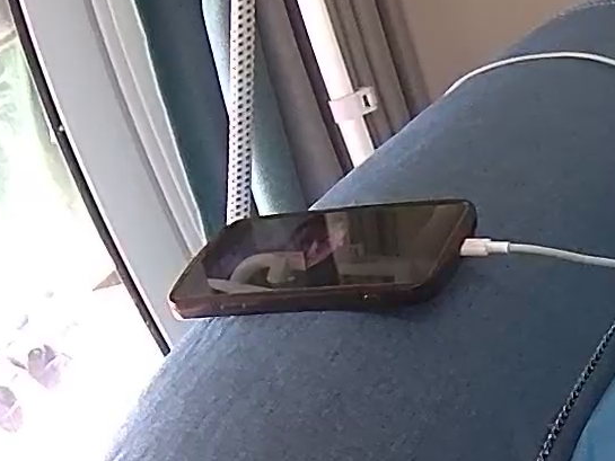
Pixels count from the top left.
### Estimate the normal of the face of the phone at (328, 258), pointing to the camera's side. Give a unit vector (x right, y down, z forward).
x=-0.32, y=-0.83, z=-0.46

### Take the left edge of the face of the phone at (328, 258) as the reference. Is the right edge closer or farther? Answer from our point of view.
Closer.

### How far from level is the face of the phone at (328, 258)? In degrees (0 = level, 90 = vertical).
8°.

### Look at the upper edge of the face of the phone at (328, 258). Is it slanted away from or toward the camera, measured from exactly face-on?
Away.

